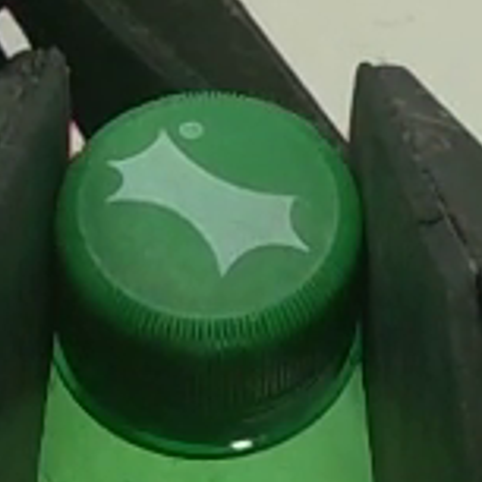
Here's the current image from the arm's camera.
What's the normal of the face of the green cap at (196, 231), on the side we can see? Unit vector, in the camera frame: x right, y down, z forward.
[0.06, -0.53, -0.84]
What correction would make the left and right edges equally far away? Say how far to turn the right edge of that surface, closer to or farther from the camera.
turn it 3° closer to the camera
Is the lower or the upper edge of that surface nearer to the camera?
lower
